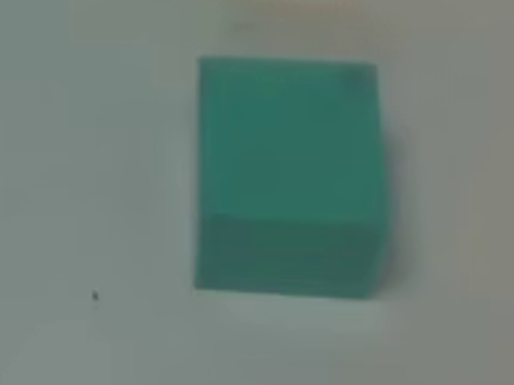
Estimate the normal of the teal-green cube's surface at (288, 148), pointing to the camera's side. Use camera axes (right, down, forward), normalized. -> (0.09, -0.42, -0.90)
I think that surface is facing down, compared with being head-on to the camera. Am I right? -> no
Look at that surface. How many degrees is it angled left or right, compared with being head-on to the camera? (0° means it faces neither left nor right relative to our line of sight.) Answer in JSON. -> {"direction": "right", "degrees": 6}
